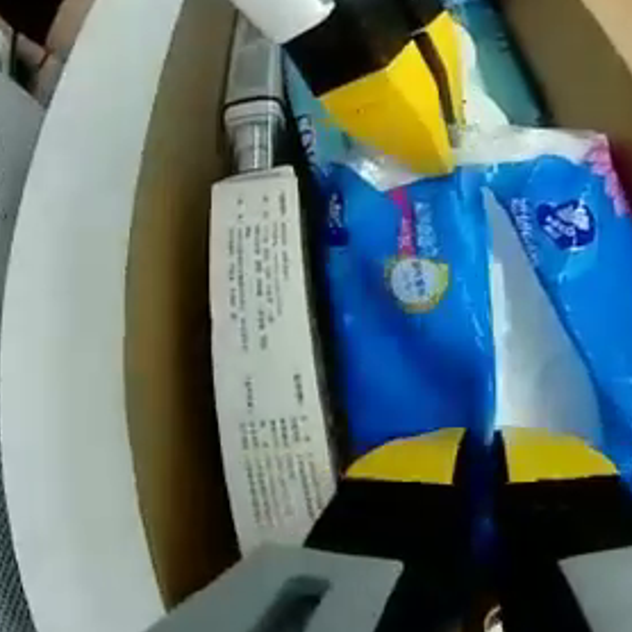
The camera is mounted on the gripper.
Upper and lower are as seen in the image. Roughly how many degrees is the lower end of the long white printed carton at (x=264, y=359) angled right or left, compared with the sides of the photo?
Right by 6 deg.
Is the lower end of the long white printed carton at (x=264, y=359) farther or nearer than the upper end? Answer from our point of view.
Nearer.
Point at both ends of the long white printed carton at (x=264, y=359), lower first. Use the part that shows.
(x=296, y=549) and (x=256, y=166)
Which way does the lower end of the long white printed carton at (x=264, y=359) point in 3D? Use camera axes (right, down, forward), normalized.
[0.10, 0.93, -0.34]
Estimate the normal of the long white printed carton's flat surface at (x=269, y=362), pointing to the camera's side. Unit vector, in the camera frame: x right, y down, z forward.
[-0.10, -0.33, -0.94]
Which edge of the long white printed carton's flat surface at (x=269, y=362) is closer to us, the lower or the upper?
Lower.
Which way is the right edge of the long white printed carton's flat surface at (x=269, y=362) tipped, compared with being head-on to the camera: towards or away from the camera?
Towards.
